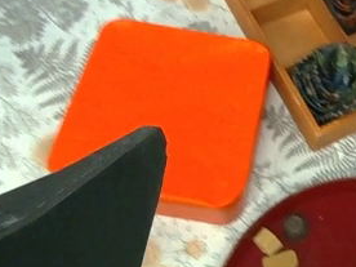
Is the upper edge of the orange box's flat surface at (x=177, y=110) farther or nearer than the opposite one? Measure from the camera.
Farther

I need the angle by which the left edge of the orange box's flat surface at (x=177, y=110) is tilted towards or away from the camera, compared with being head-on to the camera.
Away by 8°

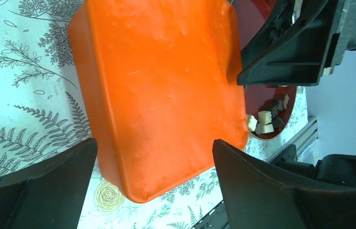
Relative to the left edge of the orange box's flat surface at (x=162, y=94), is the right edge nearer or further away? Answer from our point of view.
Further away

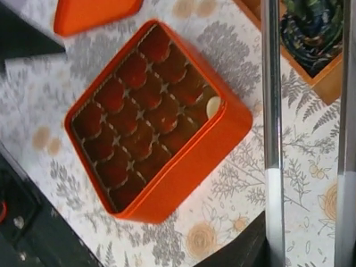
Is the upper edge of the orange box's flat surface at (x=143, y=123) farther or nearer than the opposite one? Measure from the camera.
Farther

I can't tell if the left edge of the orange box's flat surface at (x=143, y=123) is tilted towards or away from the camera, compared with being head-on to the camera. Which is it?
Away

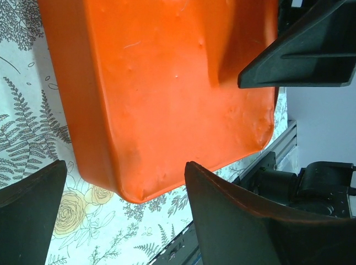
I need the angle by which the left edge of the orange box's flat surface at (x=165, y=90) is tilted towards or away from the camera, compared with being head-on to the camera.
Towards by 40°

